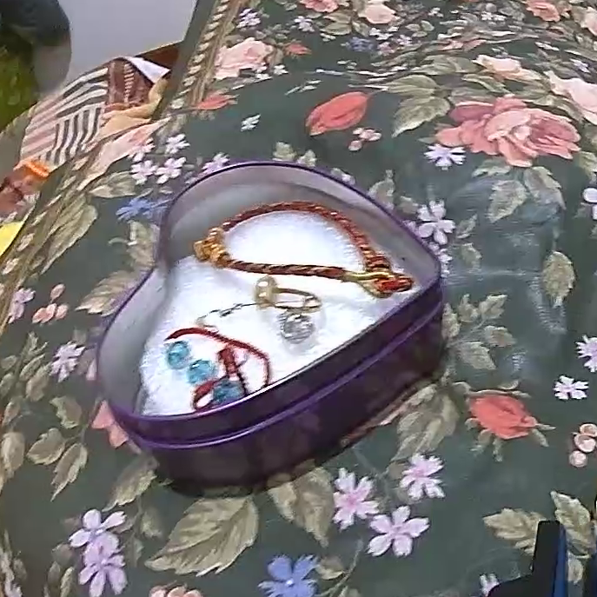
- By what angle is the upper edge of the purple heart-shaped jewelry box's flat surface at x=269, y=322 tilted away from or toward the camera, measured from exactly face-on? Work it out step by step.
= Normal (right, down, forward): (-0.20, -0.69, -0.69)
Result: Away by 43°
